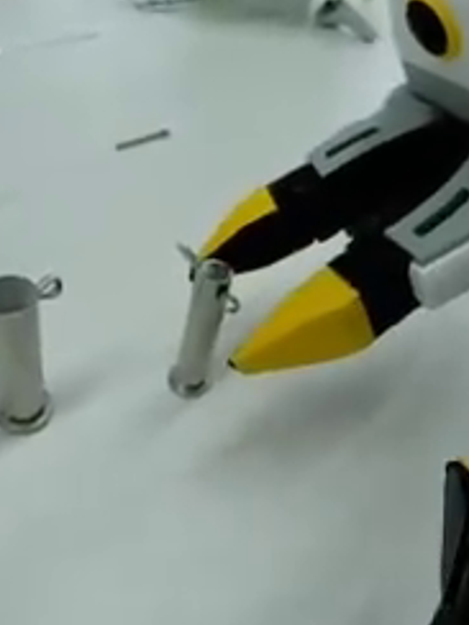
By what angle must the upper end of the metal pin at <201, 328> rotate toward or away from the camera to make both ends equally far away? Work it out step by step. Ends: upper <217, 260>; lower <184, 396>
Axis, lower to upper (right, down, forward): [0.20, -0.73, -0.65]
Result: Turn it away from the camera by 44°
